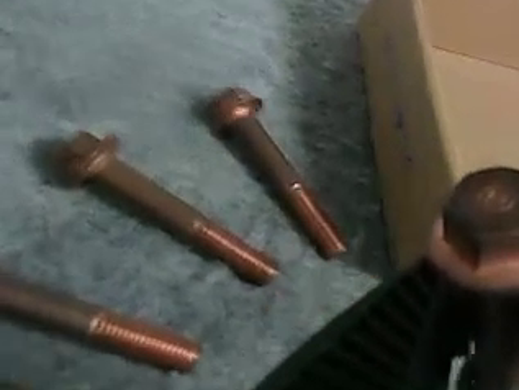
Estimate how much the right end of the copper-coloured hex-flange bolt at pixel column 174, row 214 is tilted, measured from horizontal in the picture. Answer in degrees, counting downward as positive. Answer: 33
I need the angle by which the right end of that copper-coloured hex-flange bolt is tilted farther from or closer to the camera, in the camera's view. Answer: Closer by 11°.
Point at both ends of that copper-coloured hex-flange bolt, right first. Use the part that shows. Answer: column 273, row 277 and column 66, row 144
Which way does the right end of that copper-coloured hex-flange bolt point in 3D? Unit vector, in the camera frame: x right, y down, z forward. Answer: x=0.81, y=0.57, z=-0.13
